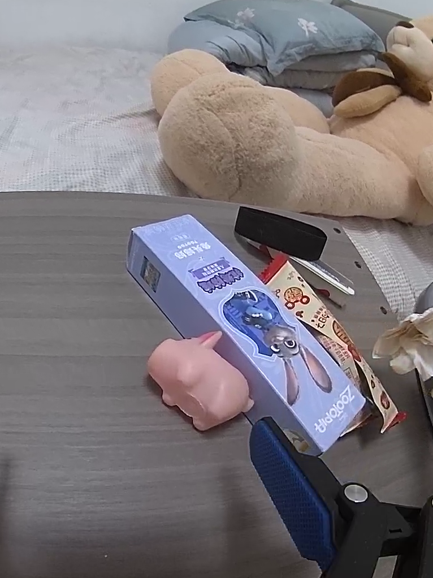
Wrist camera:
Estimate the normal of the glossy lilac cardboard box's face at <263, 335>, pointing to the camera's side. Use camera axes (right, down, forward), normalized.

(0.30, -0.66, -0.69)

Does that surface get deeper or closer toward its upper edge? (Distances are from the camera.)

Deeper

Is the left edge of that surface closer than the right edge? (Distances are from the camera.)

Yes

